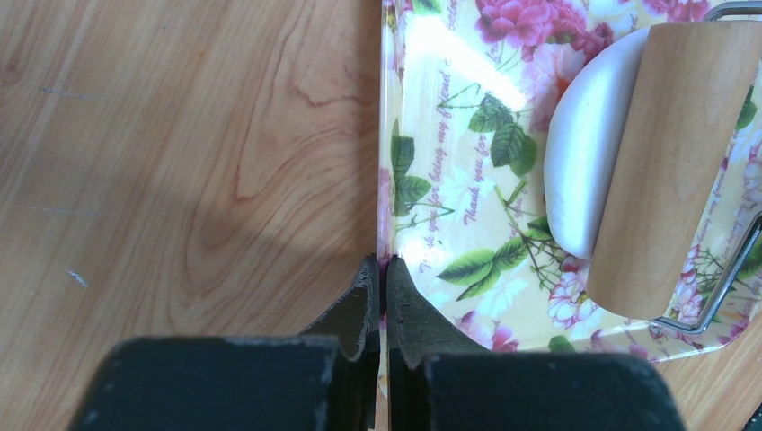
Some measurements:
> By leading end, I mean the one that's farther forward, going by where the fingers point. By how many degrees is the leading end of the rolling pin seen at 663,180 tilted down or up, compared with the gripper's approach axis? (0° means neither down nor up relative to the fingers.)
61 deg up.
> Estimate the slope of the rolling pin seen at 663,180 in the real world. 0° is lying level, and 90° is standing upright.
5 deg.
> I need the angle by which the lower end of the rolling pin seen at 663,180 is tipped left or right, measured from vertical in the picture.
19 deg left.
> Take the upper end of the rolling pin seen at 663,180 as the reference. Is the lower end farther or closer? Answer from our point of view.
Farther.
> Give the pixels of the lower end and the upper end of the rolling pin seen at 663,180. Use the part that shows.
618,314 and 718,21
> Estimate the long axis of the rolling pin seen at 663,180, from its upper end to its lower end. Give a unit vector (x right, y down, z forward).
[-0.06, 0.93, 0.36]
